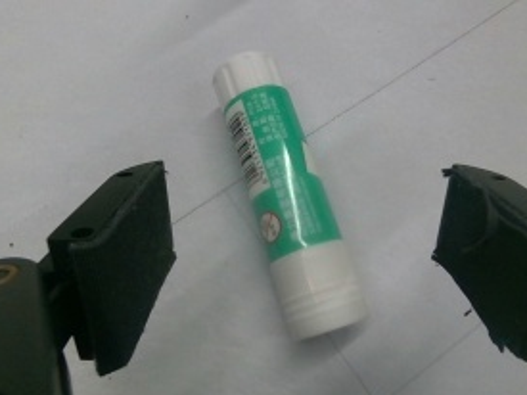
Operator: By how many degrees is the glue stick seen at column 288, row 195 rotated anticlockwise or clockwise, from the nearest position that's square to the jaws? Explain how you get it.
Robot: Ends: upper column 237, row 54; lower column 336, row 330
Axis, lower to upper (right, down, forward): [-0.32, -0.92, 0.24]
Fingers: [0.03, -0.23, 0.97]
Result: anticlockwise by 21 deg
